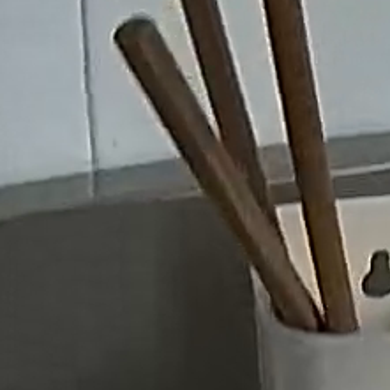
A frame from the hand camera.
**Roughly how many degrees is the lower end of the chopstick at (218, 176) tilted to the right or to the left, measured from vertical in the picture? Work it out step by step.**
Ends: lower (313, 332); upper (127, 19)
Result: 31° to the right

